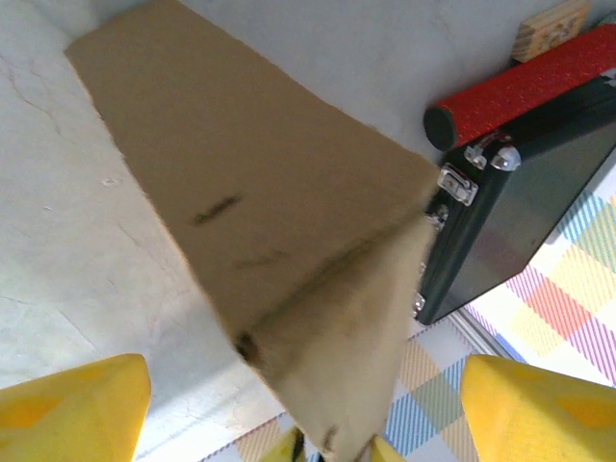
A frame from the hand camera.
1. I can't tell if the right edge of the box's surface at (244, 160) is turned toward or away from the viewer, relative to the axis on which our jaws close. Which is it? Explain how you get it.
Normal (right, down, forward): (-0.17, -0.54, -0.82)
Line between the fingertips: (1.00, -0.01, 0.01)
Result: Toward
